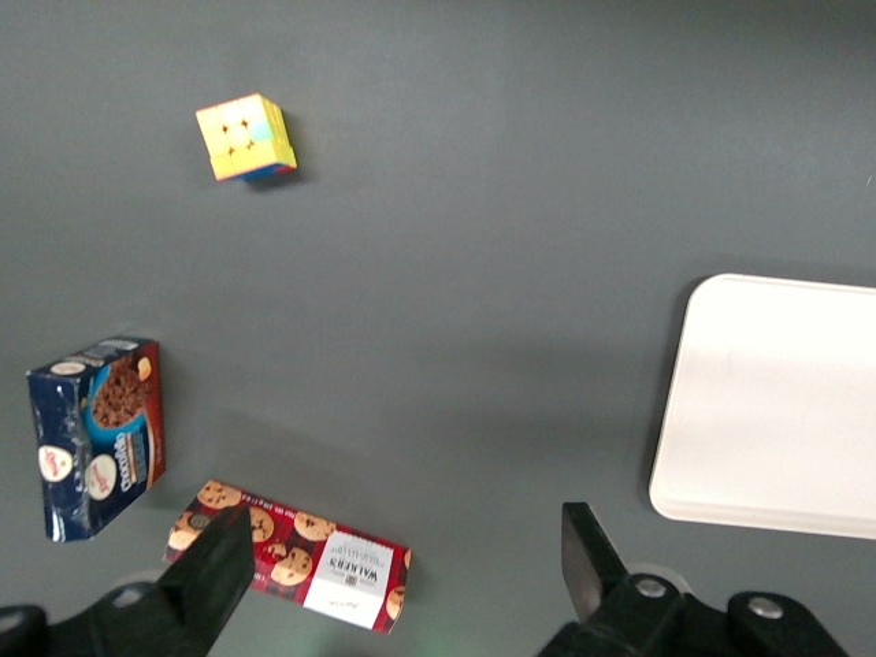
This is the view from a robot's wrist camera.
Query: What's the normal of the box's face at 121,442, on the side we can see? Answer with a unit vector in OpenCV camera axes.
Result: [0.98, 0.12, -0.14]
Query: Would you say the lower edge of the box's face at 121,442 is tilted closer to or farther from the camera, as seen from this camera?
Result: Farther
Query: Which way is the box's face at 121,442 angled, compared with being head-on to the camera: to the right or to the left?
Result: Right
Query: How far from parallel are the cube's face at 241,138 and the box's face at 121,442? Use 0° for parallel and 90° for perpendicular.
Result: 79°
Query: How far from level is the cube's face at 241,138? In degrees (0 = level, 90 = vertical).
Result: 4°
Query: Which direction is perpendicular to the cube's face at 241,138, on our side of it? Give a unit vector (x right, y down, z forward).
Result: [0.03, 0.23, -0.97]
